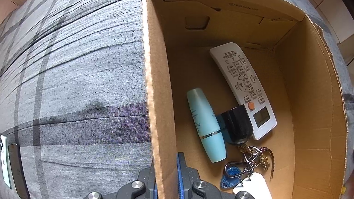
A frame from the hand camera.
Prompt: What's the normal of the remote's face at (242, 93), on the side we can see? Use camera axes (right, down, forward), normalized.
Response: x=0.05, y=-0.18, z=-0.98

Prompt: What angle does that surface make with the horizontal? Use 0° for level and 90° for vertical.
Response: 5 degrees

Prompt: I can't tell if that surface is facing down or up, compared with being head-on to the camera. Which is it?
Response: up

